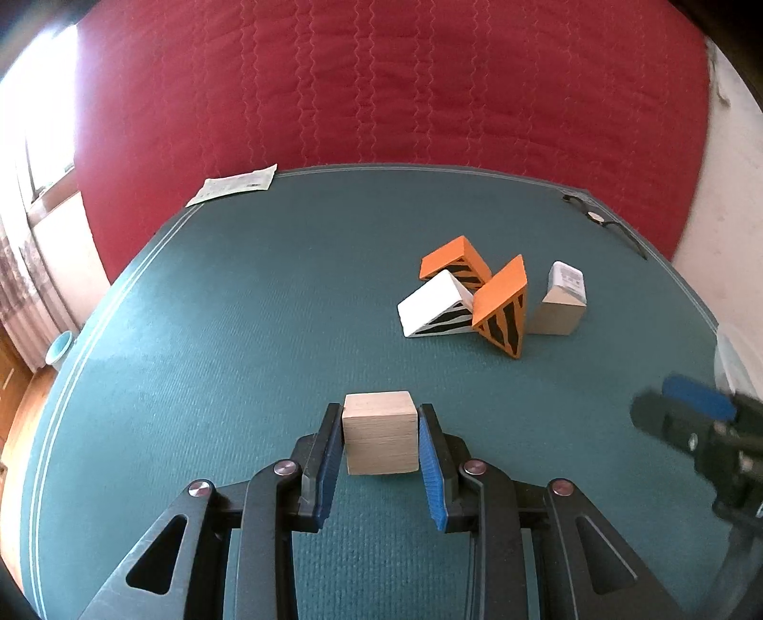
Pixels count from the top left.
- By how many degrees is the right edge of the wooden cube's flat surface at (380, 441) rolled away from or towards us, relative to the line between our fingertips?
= away by 2°
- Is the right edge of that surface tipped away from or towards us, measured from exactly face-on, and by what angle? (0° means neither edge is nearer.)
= away by 3°
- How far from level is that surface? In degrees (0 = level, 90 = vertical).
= 50°
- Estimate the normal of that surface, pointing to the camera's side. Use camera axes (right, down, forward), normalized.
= x=0.04, y=0.06, z=-1.00
